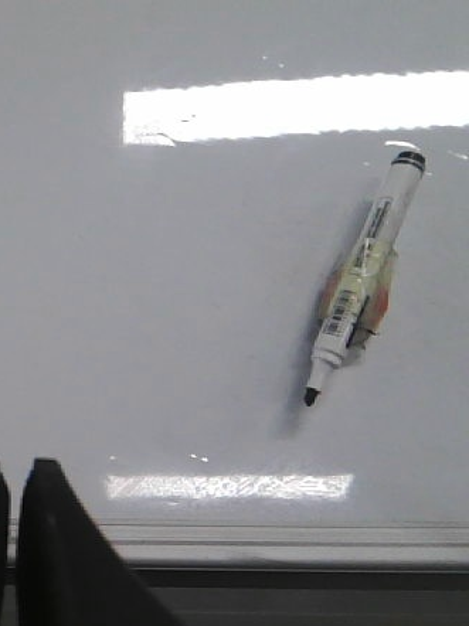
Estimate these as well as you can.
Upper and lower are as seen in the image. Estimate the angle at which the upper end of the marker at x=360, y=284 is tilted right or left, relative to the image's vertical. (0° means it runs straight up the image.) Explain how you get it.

Ends: upper x=414, y=152; lower x=310, y=406
Result: right by 22°

